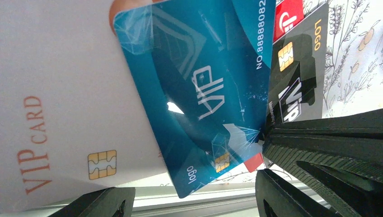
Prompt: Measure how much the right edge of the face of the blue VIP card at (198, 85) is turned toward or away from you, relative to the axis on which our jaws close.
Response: Away by 28°.

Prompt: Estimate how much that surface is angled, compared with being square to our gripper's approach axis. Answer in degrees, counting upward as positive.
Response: -7

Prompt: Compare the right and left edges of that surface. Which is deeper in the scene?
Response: Right.

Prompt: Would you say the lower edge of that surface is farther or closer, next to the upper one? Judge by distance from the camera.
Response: Farther.

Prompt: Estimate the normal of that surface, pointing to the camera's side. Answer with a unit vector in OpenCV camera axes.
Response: x=0.46, y=0.46, z=-0.75

